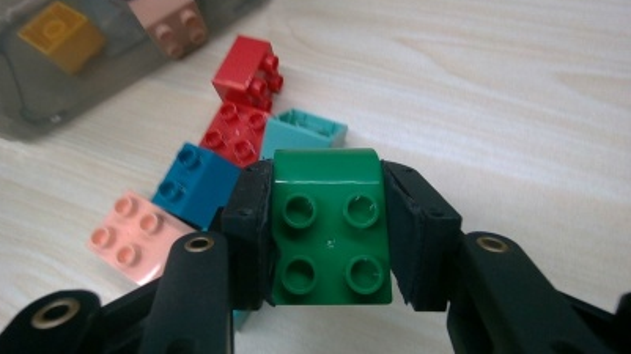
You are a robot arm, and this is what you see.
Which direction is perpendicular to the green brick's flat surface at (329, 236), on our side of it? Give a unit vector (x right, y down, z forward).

(0.02, -0.11, -0.99)

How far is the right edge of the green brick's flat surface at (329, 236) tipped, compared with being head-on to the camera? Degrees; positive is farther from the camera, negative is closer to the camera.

3

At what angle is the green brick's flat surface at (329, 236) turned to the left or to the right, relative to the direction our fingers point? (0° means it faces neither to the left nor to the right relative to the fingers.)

3° left.

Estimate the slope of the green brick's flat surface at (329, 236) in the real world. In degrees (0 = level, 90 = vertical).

15°.

